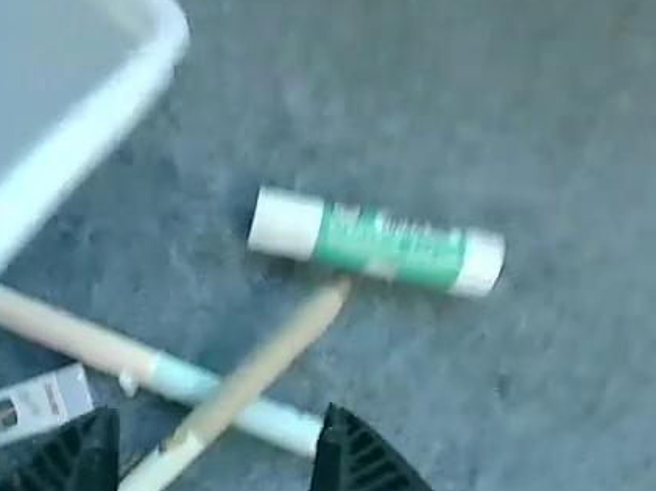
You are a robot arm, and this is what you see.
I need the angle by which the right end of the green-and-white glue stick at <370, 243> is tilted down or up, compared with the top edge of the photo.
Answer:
Down by 13°.
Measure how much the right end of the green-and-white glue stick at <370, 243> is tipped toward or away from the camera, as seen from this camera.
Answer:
Away from the camera by 14°.
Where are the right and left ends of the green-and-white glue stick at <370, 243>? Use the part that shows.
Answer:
<499, 273> and <253, 216>
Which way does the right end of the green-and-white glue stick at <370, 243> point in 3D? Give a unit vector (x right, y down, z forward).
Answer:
[0.95, 0.24, 0.19]
